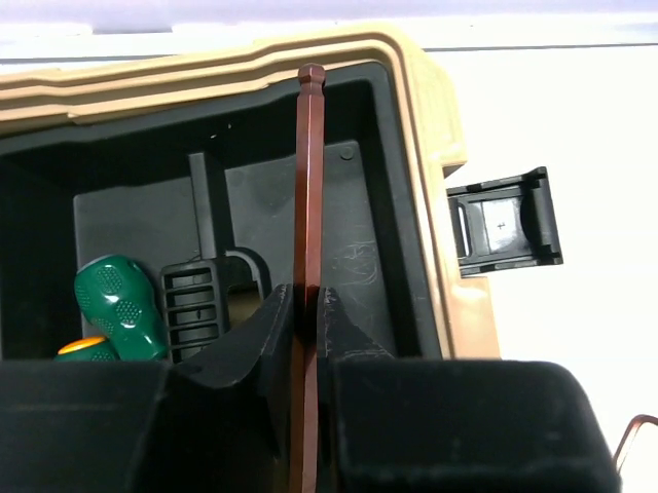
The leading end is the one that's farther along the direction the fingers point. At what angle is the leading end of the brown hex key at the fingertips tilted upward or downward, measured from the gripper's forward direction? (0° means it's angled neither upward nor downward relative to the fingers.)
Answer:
36 degrees up
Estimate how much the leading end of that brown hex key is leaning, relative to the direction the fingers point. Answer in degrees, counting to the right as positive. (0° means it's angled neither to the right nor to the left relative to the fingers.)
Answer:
2
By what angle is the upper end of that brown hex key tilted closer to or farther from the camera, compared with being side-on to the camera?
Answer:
0 degrees
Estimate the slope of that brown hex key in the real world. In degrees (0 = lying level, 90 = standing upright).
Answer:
2 degrees
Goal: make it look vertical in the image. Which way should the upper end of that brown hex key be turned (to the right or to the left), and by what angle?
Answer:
turn it 2 degrees left
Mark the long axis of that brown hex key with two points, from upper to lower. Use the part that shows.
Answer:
313,64 and 300,492
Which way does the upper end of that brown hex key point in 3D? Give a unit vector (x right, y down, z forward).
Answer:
[0.03, -1.00, 0.07]
